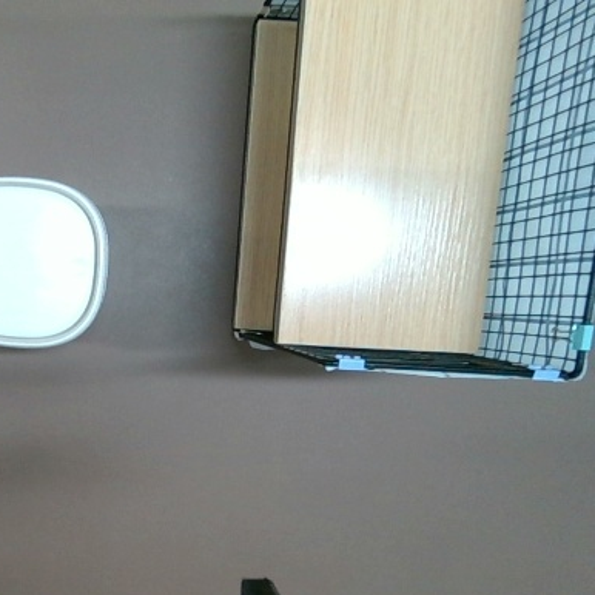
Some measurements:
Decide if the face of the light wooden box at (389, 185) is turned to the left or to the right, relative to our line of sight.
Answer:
Right
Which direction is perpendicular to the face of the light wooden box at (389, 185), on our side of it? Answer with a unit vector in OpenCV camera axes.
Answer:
x=0.32, y=0.01, z=-0.95
